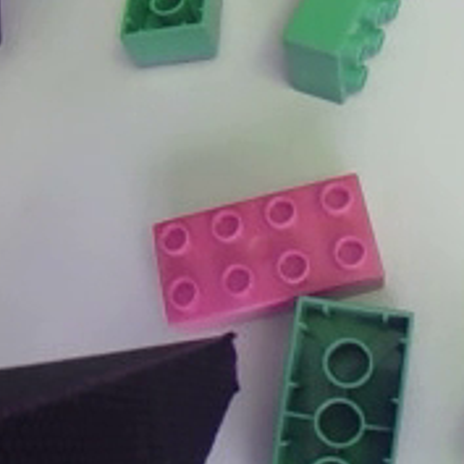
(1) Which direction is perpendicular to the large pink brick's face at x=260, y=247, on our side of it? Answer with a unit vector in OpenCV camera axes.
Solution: x=-0.24, y=-0.32, z=-0.92
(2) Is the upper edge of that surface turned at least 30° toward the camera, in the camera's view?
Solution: No.
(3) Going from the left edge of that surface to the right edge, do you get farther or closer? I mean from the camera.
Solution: Closer.
